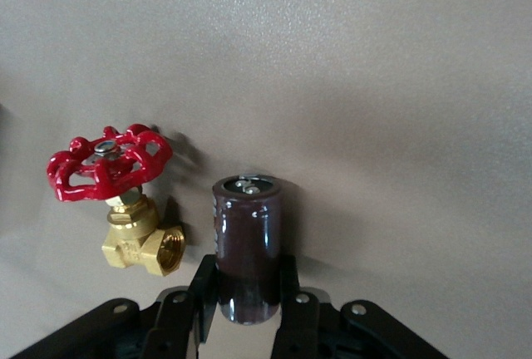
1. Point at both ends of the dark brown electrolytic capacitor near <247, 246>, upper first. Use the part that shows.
<244, 176> and <250, 324>
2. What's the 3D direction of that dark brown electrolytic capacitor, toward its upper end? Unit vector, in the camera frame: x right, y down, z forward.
x=-0.03, y=-0.96, z=-0.29
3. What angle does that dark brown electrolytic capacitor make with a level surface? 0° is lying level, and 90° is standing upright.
2°
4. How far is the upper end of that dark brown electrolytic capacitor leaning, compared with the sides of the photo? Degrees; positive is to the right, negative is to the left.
-3
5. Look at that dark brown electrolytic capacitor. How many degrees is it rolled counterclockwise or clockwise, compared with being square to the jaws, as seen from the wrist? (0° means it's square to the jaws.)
0°
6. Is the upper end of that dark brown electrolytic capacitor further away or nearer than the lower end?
nearer
